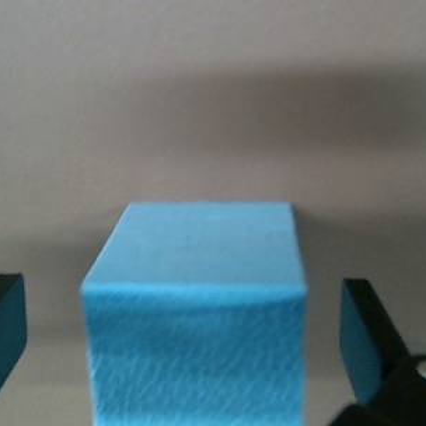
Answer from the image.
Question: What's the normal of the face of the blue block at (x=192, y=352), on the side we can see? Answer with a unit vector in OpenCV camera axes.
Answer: (-0.04, 0.38, -0.92)

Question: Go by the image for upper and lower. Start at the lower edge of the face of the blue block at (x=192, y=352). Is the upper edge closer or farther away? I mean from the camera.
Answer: closer

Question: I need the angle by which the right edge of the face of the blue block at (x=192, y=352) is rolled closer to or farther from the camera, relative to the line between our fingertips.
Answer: 2 deg closer

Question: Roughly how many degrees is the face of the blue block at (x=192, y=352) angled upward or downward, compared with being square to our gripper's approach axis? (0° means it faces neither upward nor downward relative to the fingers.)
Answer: 3 deg down

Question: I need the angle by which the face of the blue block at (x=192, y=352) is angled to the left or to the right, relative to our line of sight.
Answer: 5 deg left

